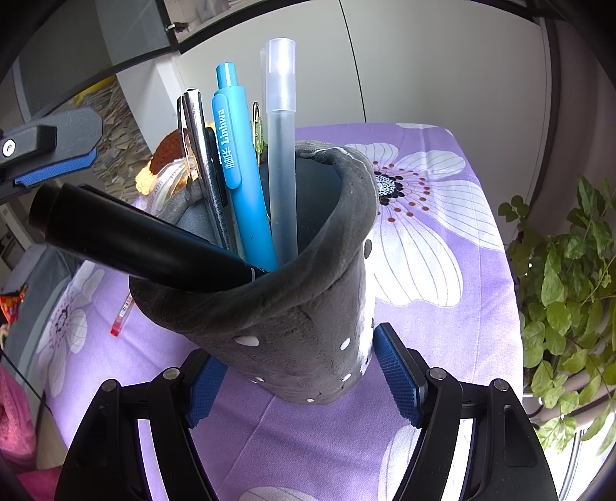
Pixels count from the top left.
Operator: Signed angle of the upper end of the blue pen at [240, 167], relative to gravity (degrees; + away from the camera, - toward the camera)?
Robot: 22
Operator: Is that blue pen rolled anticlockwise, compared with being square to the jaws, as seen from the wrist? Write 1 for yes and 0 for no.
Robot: 1
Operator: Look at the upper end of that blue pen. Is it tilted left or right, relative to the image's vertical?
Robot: left
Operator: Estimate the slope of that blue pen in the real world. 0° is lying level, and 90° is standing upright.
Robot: 66°
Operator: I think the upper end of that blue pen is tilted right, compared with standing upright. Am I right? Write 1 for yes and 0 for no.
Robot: 1
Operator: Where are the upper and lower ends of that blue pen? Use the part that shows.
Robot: [221, 63] and [265, 272]
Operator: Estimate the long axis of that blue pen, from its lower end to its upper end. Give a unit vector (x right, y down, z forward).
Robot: (-0.17, -0.92, -0.36)
